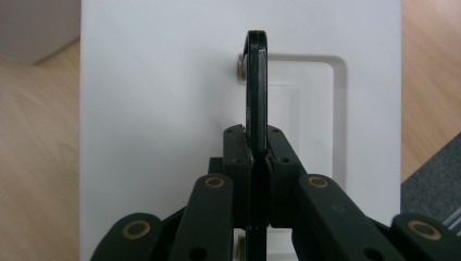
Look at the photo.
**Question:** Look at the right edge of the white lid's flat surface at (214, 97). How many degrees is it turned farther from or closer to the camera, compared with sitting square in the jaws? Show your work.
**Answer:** Normal (right, down, forward): x=0.10, y=0.01, z=-1.00
Line between the fingertips: x=1.00, y=0.01, z=0.01
Result: 5° farther.

